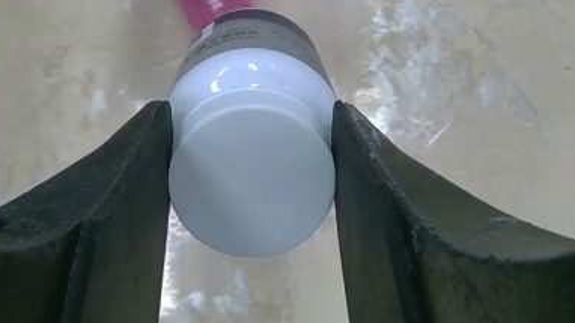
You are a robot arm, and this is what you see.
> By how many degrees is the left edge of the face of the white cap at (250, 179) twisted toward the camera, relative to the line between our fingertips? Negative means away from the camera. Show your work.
Normal (right, down, forward): [0.06, 0.41, -0.91]
Line between the fingertips: [1.00, 0.00, 0.04]
Result: 1
